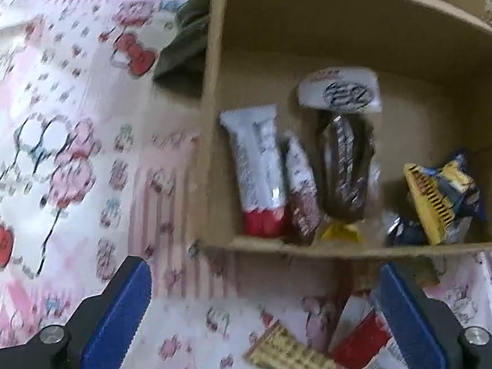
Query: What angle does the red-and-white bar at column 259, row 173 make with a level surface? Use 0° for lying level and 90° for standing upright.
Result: 11°
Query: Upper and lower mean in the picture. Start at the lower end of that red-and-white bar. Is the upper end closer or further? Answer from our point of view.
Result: further
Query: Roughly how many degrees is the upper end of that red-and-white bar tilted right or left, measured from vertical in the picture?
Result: 8° left
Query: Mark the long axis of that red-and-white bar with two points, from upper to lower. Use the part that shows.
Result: column 250, row 107 and column 268, row 239
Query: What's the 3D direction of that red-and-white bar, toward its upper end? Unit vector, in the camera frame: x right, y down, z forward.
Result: [-0.12, -0.97, 0.22]
